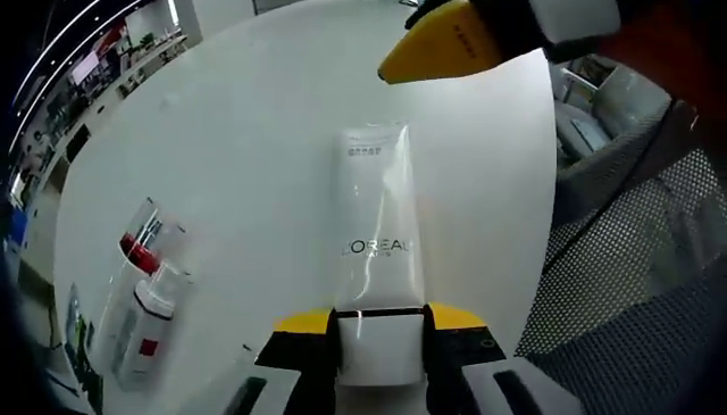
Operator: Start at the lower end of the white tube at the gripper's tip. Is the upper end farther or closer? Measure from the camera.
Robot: farther
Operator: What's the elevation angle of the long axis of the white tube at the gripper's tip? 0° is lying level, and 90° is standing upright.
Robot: 0°
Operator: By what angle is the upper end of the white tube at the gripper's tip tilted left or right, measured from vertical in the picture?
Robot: left by 2°
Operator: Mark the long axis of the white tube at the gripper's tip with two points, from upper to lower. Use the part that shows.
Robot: 373,125 and 381,310
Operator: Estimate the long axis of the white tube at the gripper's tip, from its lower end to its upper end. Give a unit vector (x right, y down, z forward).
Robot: [0.00, -0.84, 0.55]
